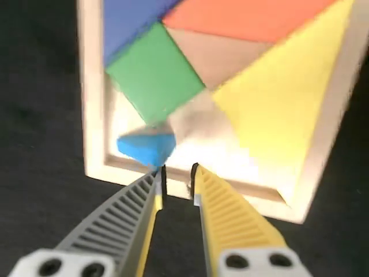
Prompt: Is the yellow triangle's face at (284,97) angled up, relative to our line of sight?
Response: no

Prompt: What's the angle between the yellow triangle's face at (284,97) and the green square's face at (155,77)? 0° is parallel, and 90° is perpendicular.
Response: 1°

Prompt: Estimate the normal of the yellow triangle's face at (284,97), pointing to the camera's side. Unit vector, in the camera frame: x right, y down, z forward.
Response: x=-0.15, y=0.37, z=-0.92

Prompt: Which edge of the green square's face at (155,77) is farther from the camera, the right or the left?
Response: the left edge

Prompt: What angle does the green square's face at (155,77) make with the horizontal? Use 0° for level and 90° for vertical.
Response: 1°

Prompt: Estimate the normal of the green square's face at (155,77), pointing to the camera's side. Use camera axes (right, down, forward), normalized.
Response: x=-0.12, y=0.36, z=-0.93

